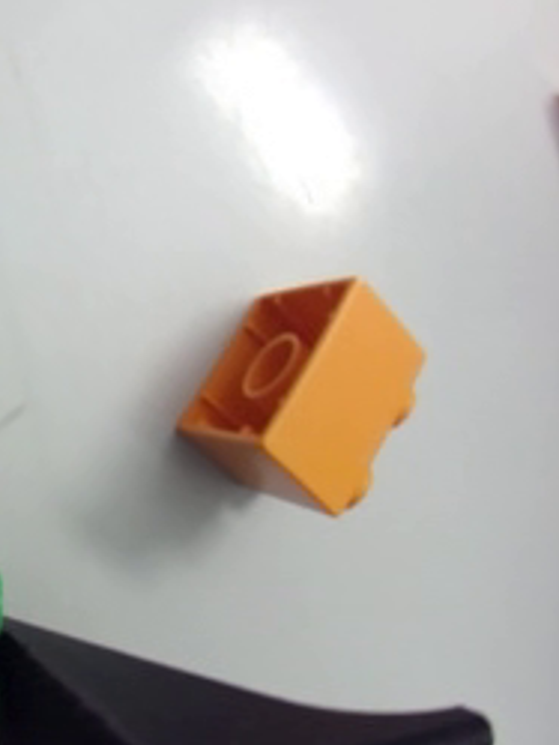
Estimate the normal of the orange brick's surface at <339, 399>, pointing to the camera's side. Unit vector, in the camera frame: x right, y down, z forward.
x=0.52, y=-0.01, z=-0.85

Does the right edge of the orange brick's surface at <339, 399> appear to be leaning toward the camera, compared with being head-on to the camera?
no

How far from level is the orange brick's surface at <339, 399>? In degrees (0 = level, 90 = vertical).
0 degrees

